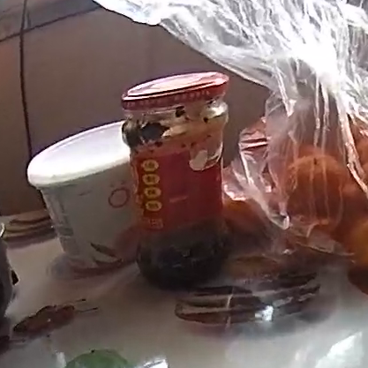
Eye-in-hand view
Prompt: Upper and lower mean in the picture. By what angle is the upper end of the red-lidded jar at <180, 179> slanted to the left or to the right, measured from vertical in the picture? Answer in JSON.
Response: {"direction": "right", "degrees": 1}

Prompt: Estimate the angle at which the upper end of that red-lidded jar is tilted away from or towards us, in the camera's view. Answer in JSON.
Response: {"direction": "towards", "degrees": 20}

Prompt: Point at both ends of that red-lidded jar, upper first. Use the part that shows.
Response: <186, 73> and <183, 287>

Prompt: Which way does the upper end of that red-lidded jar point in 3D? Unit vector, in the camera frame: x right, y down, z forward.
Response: x=-0.06, y=-0.94, z=-0.33

